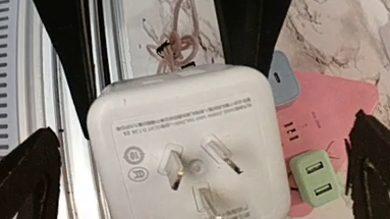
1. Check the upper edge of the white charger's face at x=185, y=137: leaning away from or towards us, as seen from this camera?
Towards
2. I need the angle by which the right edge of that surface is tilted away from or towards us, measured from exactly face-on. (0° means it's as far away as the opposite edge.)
Away by 9°
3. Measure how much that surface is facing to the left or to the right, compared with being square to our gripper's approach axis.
Right by 15°
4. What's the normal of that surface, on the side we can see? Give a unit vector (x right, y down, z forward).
[0.18, 0.09, -0.98]
